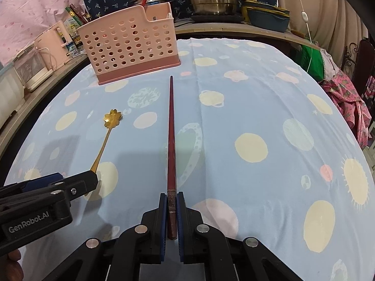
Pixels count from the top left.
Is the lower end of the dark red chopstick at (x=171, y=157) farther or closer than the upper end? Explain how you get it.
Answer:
Ends: lower (x=172, y=239); upper (x=171, y=75)
Axis, upper to lower (right, down, forward): (0.07, 0.75, -0.66)
Result: Closer
